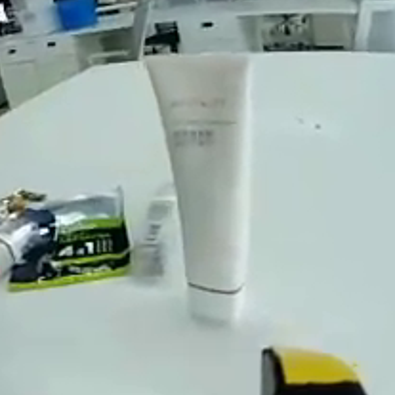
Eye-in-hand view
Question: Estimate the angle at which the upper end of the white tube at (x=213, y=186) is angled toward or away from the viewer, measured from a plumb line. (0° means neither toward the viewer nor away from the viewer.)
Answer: 4 deg away.

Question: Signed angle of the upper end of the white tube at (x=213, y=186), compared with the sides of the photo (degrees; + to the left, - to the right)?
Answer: 3

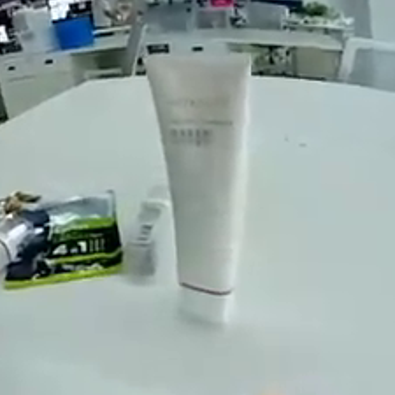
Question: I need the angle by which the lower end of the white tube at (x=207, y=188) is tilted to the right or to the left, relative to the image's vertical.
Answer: 1 deg right.

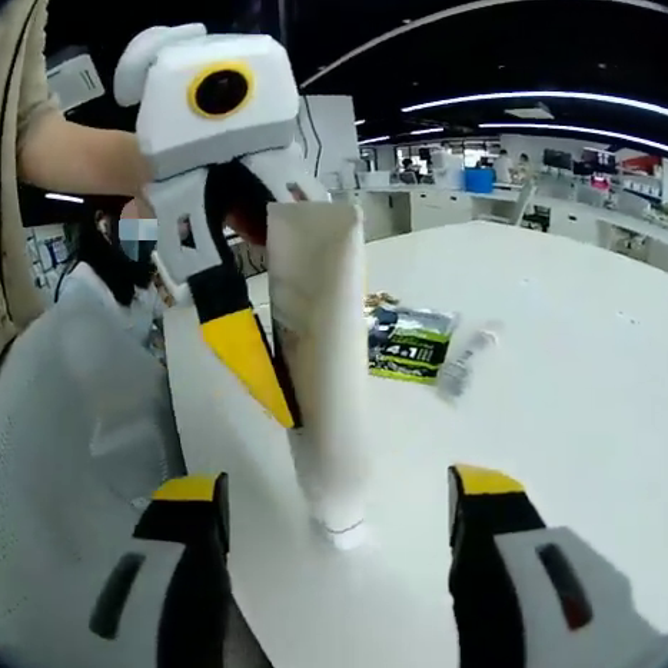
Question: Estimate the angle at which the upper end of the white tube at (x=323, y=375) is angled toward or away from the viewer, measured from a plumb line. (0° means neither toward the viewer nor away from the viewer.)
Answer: 7 deg away.

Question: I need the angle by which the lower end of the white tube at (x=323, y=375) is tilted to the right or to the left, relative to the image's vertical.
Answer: 6 deg right.

